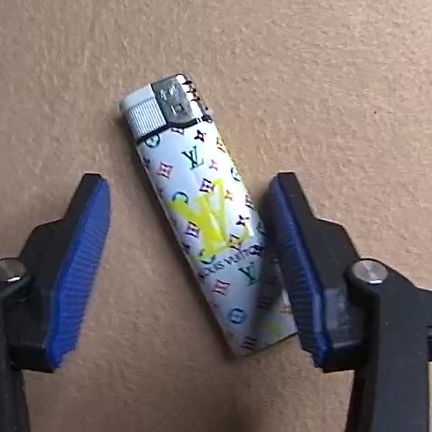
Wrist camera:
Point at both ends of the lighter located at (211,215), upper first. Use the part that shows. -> (160,79) and (264,350)
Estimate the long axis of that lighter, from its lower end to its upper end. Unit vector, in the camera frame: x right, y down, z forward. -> [-0.36, -0.93, 0.02]
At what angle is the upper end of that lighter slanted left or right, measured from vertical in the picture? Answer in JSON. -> {"direction": "left", "degrees": 21}
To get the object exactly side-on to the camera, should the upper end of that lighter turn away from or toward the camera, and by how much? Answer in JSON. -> {"turn": "toward", "degrees": 1}
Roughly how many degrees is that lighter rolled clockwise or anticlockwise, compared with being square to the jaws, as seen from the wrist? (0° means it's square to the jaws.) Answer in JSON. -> {"direction": "anticlockwise", "degrees": 24}
